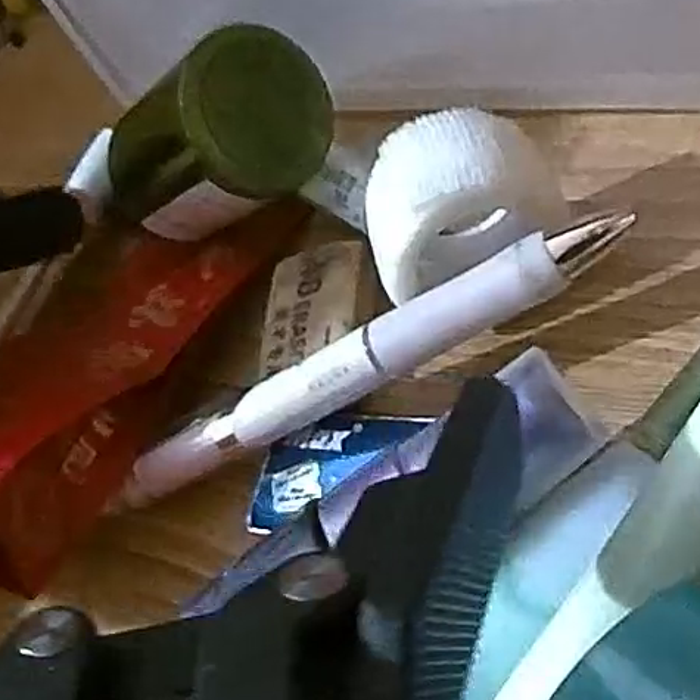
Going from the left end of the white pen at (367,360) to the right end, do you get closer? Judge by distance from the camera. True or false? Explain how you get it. Ends: right (631,218); left (107,499)
Axis, left to right (right, down, forward): [0.79, -0.43, -0.44]
Result: True.
